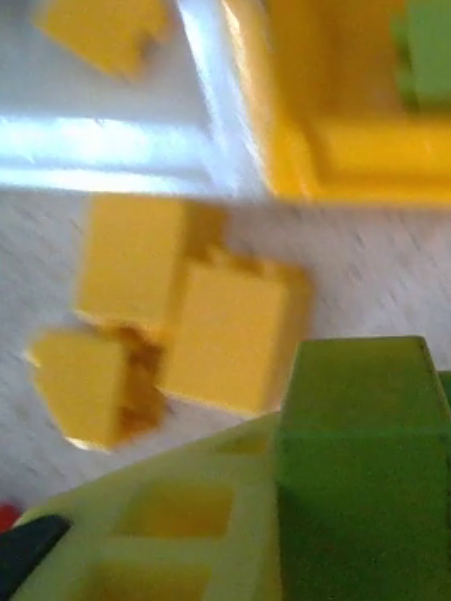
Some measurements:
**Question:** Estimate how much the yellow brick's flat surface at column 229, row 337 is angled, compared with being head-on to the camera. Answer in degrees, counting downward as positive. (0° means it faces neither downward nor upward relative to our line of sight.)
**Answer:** 3

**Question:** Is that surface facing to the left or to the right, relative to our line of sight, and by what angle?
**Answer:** 21 degrees to the left.

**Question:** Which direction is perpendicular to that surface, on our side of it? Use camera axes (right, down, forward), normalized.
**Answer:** [-0.37, 0.00, -0.93]

